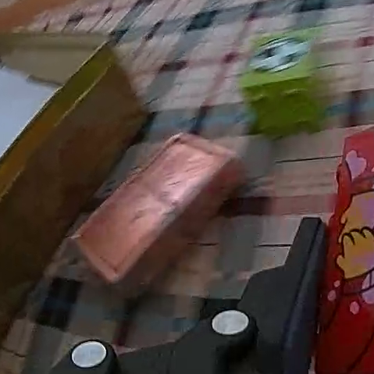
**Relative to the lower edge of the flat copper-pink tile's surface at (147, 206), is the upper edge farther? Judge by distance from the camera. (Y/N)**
Y

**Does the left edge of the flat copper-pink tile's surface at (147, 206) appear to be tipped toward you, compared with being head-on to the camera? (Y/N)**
N

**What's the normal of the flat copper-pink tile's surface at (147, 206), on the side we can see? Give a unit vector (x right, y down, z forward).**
[-0.45, -0.65, -0.61]

